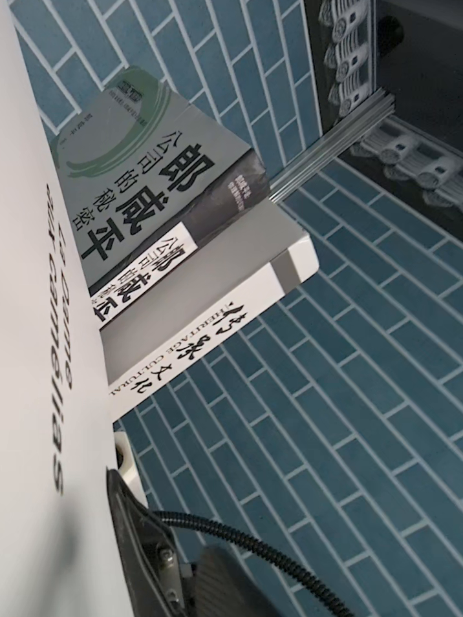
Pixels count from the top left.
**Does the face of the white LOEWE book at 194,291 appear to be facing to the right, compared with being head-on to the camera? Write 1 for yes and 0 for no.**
0

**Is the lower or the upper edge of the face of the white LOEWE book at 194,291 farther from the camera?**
Upper.

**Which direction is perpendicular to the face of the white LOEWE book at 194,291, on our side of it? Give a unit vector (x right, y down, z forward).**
(-0.24, -0.37, -0.90)

